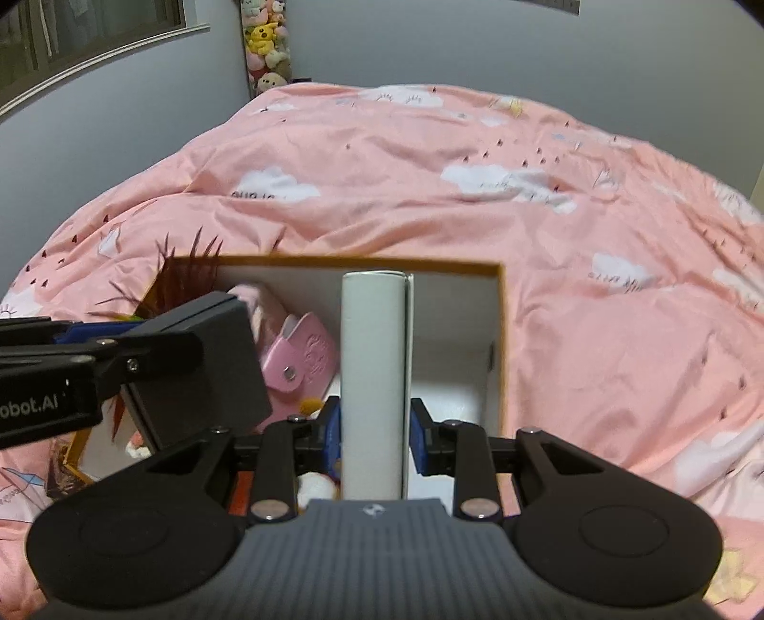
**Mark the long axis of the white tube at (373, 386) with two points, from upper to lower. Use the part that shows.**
(374, 271) and (373, 500)

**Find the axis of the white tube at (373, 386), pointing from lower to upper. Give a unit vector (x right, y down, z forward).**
x=0.00, y=-1.00, z=0.09

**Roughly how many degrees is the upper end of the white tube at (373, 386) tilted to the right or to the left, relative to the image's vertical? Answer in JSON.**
{"direction": "none", "degrees": 0}

